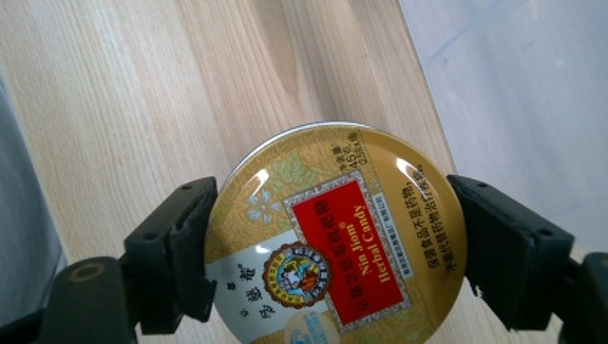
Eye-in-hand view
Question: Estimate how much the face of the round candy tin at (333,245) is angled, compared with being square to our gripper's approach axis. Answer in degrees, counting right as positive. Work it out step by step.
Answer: Normal (right, down, forward): [0.02, 0.11, -0.99]
Fingers: [-0.01, -0.31, 0.95]
Result: 1

